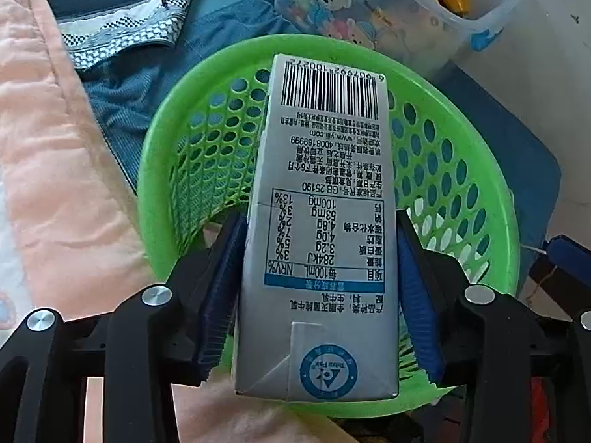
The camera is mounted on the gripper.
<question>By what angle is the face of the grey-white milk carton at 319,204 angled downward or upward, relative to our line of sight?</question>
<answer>20 deg up.</answer>
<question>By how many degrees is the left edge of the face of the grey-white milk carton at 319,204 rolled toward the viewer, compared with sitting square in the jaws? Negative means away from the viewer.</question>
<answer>8</answer>
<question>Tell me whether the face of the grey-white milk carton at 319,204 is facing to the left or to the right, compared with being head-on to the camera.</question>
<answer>Right.</answer>
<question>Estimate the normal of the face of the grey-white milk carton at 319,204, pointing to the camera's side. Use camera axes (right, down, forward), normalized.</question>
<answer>(0.11, -0.30, -0.95)</answer>
